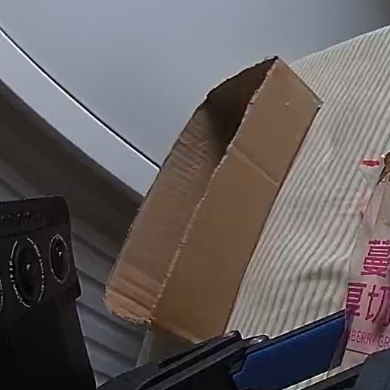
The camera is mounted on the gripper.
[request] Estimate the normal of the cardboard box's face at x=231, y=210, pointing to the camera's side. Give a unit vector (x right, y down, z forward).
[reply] [0.48, -0.04, -0.88]
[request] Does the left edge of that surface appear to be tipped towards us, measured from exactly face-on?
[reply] yes
